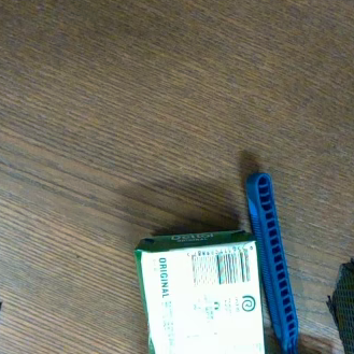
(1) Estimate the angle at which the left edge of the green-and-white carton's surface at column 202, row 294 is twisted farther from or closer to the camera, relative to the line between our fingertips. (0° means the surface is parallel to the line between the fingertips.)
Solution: 1 degree closer to the camera
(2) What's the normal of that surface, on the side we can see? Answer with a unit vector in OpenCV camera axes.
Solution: [0.04, 0.04, -1.00]
